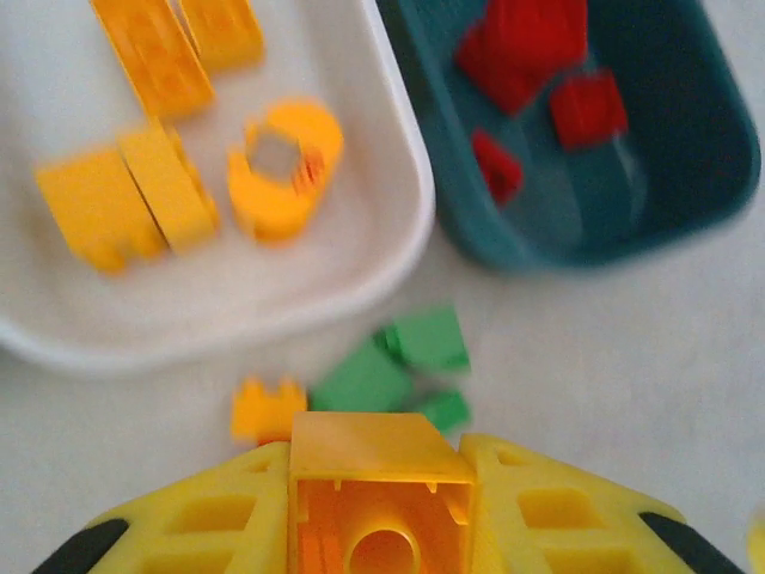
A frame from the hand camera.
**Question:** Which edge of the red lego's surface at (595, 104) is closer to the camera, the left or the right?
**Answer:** The left edge

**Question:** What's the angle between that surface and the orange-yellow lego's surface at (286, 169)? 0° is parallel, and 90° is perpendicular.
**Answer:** 7°

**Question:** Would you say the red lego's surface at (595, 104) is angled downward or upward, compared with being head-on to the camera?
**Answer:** Upward

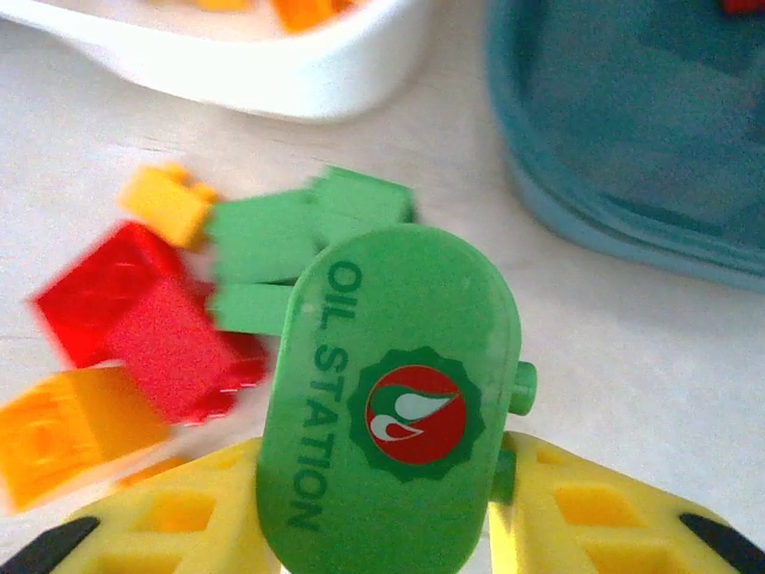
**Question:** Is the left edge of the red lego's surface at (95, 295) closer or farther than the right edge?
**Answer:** Farther

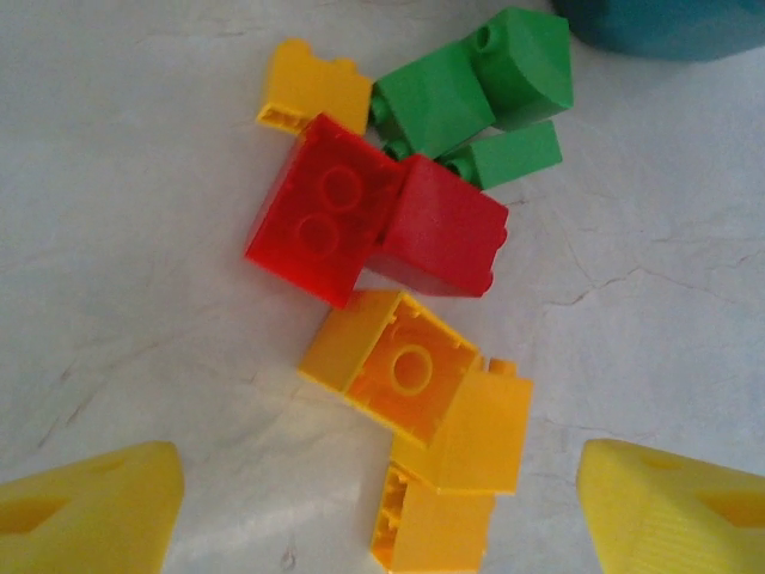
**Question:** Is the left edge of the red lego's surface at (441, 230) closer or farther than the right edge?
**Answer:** Closer

